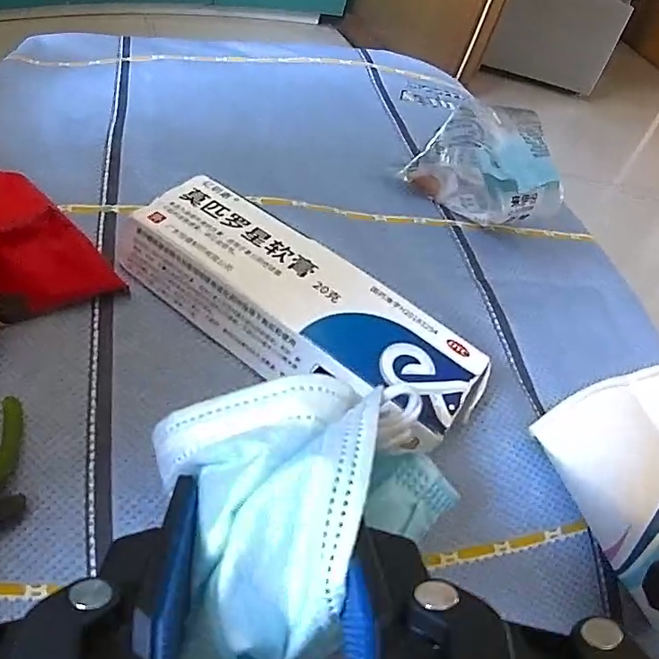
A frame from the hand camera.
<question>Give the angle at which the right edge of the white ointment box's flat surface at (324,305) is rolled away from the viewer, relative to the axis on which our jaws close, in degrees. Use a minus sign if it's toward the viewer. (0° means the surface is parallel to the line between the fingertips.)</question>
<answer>9</answer>
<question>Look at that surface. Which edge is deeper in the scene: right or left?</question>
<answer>right</answer>
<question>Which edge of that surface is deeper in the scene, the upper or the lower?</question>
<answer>upper</answer>
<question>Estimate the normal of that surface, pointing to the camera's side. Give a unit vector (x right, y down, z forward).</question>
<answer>[0.27, -0.60, -0.75]</answer>
